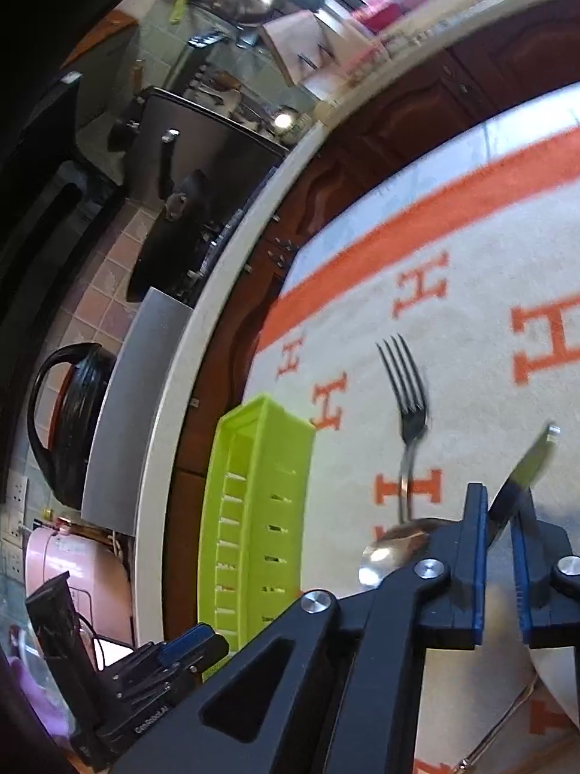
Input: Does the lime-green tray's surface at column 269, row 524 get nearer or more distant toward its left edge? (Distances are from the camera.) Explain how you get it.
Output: Normal (right, down, forward): [0.57, -0.17, -0.80]
Result: nearer
